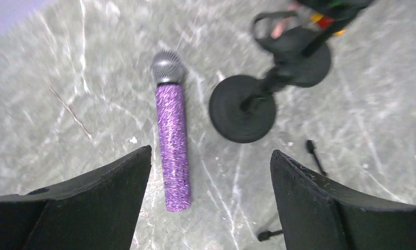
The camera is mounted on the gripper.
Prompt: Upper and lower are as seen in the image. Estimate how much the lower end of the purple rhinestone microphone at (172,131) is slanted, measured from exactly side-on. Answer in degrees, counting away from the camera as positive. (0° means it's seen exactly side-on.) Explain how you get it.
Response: Ends: lower (179,210); upper (166,51)
Axis, upper to lower (right, down, forward): x=0.09, y=0.99, z=-0.07
Result: -4

